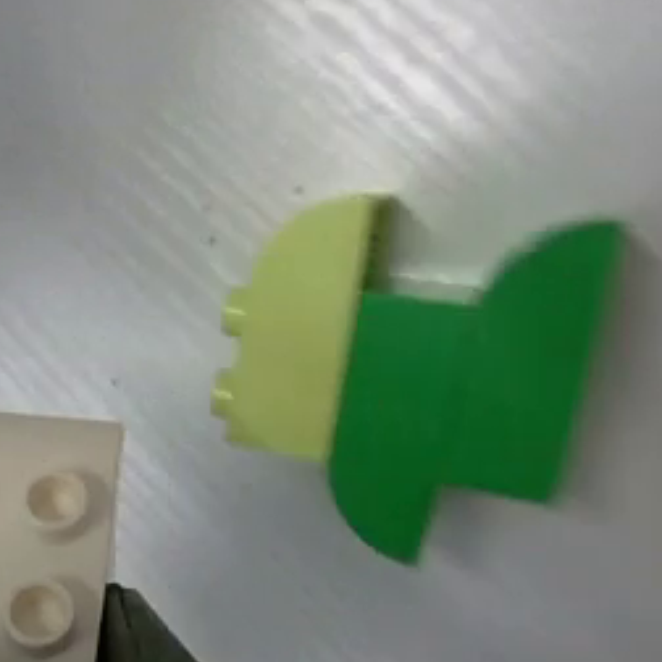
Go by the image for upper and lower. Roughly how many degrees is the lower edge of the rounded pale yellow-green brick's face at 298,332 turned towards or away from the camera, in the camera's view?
8° away.
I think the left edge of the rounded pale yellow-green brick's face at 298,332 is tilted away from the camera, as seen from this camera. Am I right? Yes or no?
Yes.
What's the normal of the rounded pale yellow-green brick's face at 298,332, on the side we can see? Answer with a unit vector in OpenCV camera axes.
x=-0.16, y=0.13, z=-0.98
